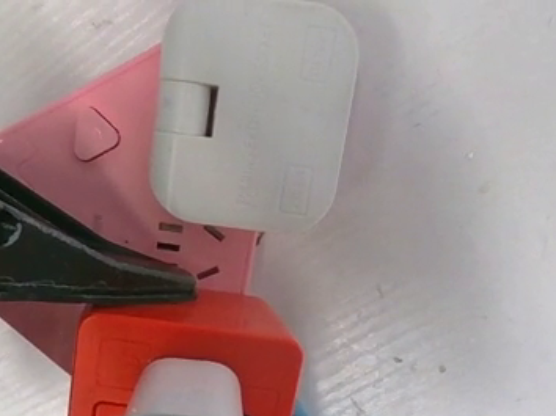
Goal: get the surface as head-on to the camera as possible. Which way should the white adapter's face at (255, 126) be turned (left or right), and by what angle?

turn it left by 3°

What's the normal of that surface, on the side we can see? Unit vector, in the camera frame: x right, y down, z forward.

(0.09, 0.02, -1.00)

